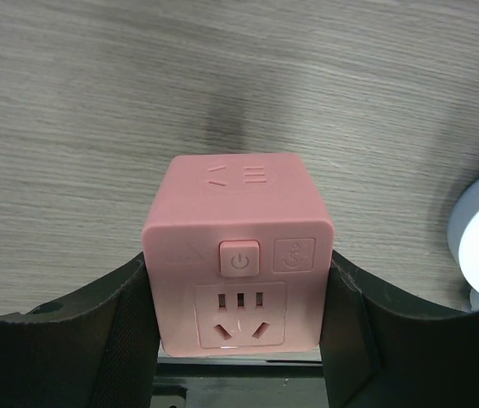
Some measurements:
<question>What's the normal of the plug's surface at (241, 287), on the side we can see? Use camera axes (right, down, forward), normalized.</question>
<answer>(0.03, 0.42, -0.91)</answer>
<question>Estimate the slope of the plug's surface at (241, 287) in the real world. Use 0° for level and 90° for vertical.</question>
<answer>4°.</answer>
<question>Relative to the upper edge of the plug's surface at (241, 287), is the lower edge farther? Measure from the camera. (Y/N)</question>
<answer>Y</answer>
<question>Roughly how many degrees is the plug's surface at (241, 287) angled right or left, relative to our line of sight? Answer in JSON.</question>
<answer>{"direction": "right", "degrees": 3}</answer>
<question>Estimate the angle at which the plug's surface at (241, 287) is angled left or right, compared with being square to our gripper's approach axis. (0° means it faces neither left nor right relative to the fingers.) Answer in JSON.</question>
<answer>{"direction": "right", "degrees": 3}</answer>
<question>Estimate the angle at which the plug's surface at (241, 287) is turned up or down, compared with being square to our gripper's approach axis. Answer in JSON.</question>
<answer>{"direction": "up", "degrees": 25}</answer>
